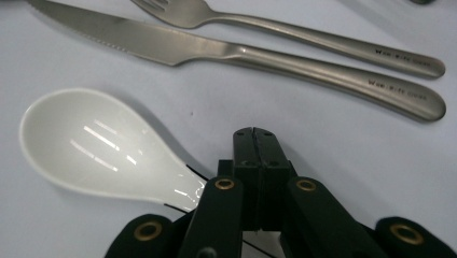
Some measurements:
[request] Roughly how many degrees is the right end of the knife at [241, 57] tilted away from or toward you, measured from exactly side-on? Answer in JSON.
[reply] {"direction": "toward", "degrees": 6}
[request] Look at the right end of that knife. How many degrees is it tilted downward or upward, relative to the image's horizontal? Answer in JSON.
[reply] {"direction": "down", "degrees": 12}
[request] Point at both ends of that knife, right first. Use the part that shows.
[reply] [451, 101] and [29, 13]
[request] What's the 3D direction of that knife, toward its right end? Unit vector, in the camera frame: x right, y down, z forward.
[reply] (0.97, 0.22, -0.05)
